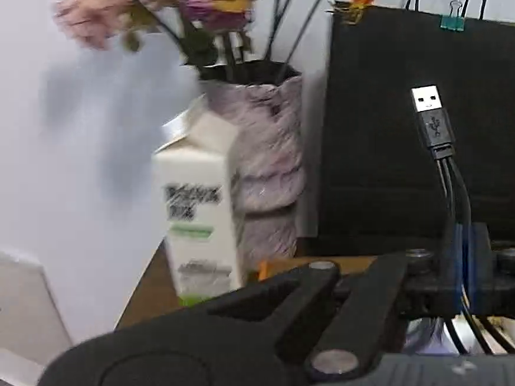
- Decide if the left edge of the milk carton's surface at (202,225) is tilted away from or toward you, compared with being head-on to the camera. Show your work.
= Normal (right, down, forward): (-0.11, 0.45, -0.89)
Result: away from me
